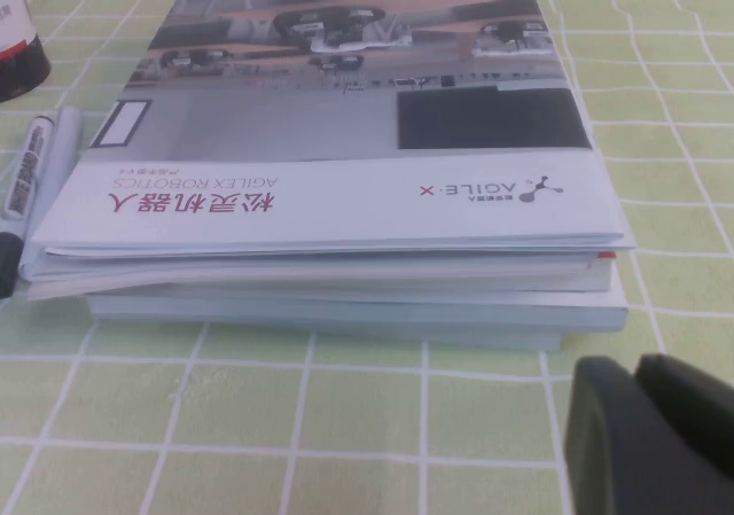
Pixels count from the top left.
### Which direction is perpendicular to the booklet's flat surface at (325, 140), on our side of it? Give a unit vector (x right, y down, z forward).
(-0.04, -0.75, -0.66)

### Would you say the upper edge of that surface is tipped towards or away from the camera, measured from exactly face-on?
away

